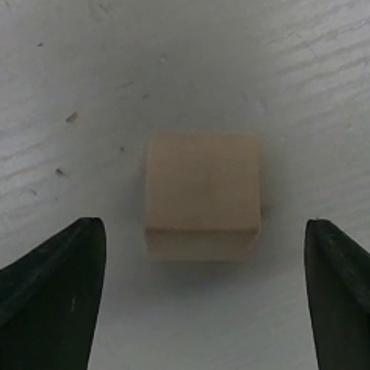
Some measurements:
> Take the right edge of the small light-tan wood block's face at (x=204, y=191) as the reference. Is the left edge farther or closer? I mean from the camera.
Closer
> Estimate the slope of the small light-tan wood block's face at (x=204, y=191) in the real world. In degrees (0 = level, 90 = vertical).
34 degrees
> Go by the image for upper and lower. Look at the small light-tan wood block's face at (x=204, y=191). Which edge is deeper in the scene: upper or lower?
The upper edge
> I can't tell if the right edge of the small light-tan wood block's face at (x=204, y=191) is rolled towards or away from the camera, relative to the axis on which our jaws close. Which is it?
Away from the camera
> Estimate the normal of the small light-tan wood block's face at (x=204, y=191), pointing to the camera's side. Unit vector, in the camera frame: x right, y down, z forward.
(0.11, -0.22, -0.97)
